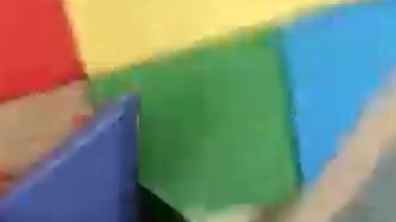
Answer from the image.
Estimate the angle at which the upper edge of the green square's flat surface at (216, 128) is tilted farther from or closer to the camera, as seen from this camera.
closer to the camera by 22°
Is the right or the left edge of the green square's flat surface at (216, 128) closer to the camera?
the left edge
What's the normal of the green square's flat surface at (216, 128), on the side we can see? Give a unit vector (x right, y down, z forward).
x=0.25, y=0.34, z=-0.91
